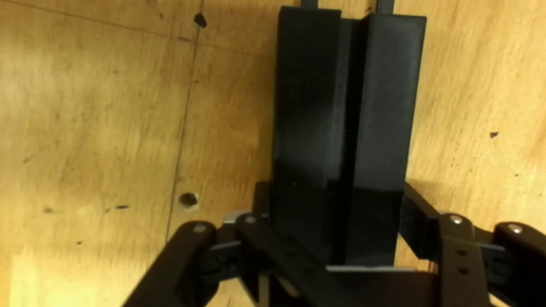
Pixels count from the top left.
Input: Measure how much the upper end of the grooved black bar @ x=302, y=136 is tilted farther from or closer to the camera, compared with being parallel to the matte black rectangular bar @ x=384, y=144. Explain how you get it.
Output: Ends: upper x=307, y=6; lower x=298, y=260
Axis, lower to upper (right, down, forward): x=0.02, y=-0.98, z=-0.20
Other ends: upper x=401, y=12; lower x=369, y=268
Other axis, lower to upper: x=0.05, y=-0.98, z=-0.21
Result: 0°
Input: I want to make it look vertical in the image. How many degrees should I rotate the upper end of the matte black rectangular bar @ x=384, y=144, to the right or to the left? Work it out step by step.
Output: Ends: upper x=401, y=12; lower x=369, y=268
Result: turn it 7° left
